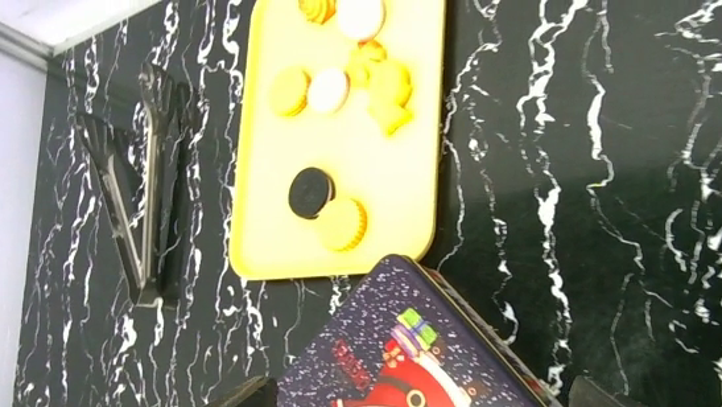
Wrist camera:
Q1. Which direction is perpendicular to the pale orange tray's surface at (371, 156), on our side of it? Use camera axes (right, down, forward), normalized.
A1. x=-0.56, y=-0.30, z=-0.77

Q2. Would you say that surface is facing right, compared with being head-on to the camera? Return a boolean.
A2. False

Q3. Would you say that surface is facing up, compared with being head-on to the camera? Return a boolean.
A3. True

